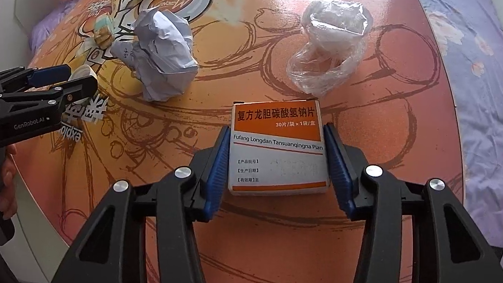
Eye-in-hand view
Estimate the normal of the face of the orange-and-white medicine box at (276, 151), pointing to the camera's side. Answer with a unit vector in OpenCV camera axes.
x=-0.15, y=-0.31, z=-0.94
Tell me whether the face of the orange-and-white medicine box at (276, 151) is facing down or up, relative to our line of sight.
Up.
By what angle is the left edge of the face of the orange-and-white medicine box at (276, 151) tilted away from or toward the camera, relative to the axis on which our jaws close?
Away from the camera by 2°.
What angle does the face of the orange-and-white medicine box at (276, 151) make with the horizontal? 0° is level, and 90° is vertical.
2°.
